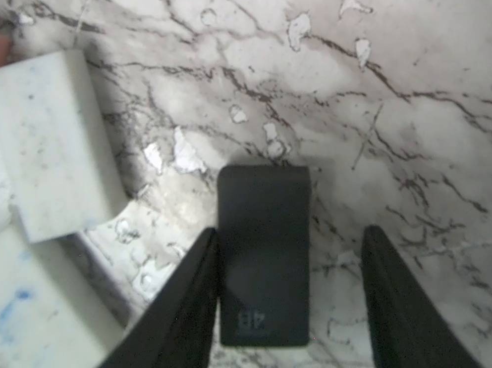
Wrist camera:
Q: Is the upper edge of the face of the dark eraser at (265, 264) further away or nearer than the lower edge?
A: Nearer.
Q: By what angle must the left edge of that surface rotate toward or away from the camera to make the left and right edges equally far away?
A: Turn it toward the camera by 3°.
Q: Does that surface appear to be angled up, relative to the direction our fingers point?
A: Yes.
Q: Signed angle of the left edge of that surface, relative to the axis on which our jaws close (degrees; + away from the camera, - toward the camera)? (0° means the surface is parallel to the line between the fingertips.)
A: -2
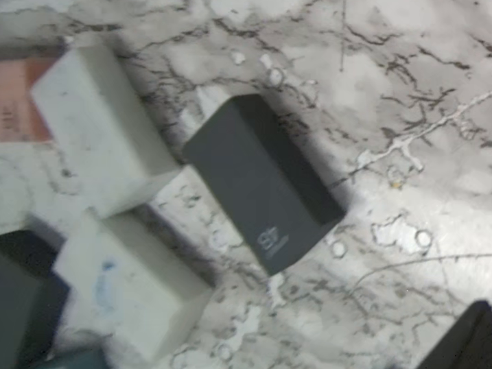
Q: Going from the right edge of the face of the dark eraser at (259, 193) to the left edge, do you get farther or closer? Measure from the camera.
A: Farther.
